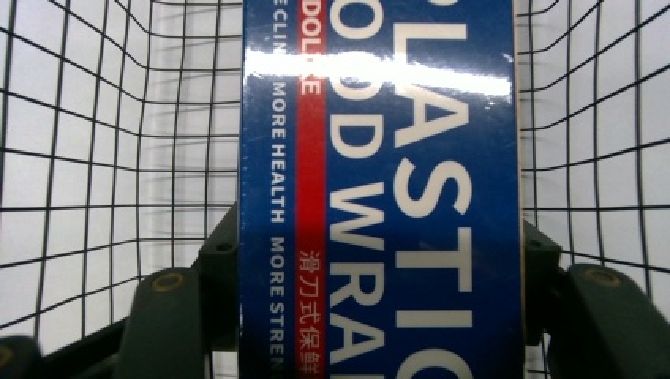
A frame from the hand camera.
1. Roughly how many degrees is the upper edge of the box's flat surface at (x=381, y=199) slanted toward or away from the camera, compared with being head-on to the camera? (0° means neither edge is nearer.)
away by 1 degree
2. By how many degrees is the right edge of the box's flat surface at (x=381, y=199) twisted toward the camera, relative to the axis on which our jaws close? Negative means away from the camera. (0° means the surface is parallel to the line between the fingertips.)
1
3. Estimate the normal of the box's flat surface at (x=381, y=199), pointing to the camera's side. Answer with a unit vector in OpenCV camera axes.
[0.00, -0.05, -1.00]
